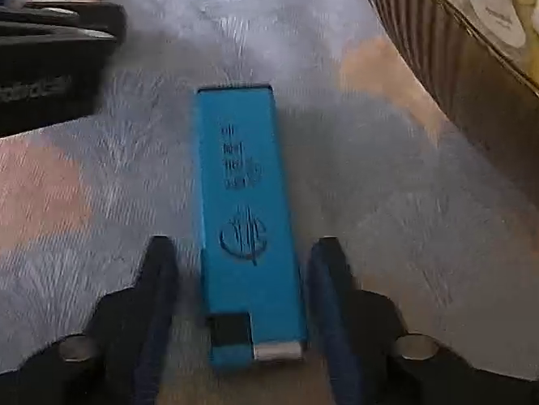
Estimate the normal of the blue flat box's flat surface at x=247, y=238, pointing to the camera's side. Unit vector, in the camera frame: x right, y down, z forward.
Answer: x=0.03, y=-0.45, z=-0.89
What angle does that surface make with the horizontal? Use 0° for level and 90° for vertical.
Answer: 2°.
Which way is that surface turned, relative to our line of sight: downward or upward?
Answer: Up.
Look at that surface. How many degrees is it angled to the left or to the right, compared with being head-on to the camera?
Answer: 0°.
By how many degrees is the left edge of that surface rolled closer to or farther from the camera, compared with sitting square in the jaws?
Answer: Farther by 2°.
